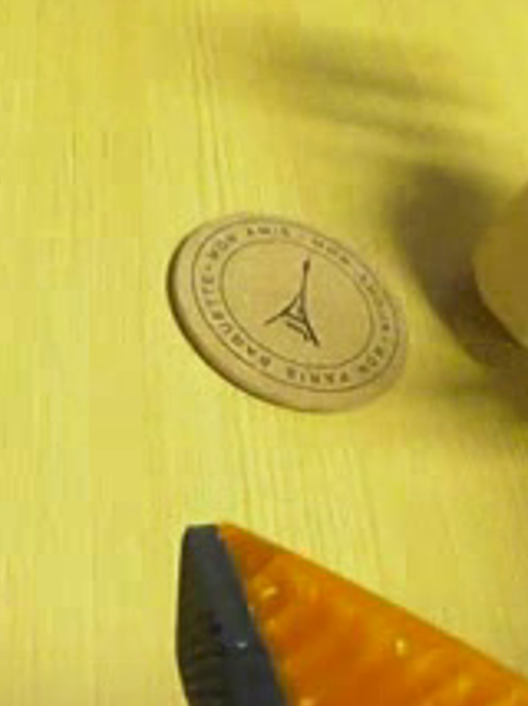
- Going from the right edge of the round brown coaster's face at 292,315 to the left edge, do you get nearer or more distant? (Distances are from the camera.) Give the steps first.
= Normal (right, down, forward): [0.42, -0.53, -0.74]
Result: Nearer.
